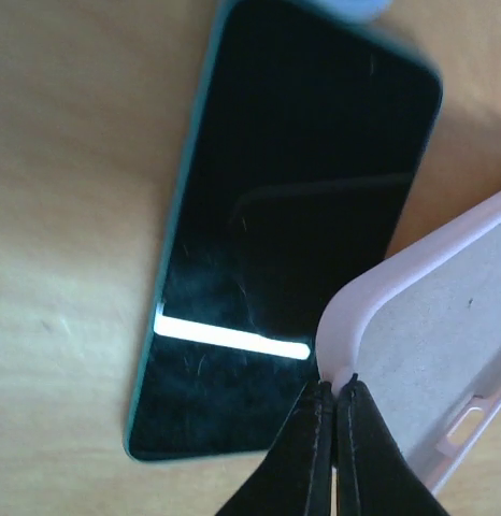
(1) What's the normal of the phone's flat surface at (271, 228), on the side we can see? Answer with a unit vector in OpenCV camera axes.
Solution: [0.28, 0.38, -0.88]
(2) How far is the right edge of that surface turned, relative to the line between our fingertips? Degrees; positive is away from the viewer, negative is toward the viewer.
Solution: 27
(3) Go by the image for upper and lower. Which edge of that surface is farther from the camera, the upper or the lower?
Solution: Lower.
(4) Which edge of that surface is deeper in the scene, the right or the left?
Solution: Right.
